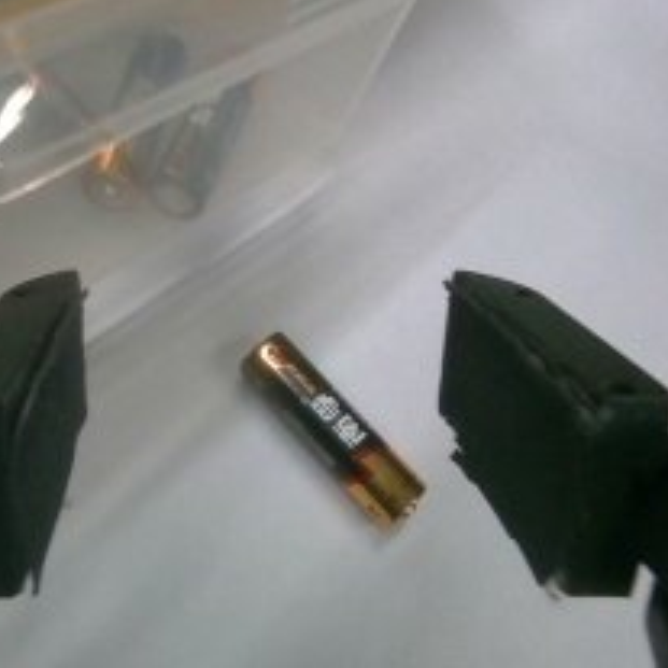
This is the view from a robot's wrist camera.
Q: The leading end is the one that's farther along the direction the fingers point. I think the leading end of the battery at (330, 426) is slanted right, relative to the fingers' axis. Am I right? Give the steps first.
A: Ends: upper (257, 345); lower (408, 514)
Axis, lower to upper (right, down, forward): (-0.68, -0.73, 0.12)
Fingers: (-0.18, -0.37, 0.91)
Result: No.
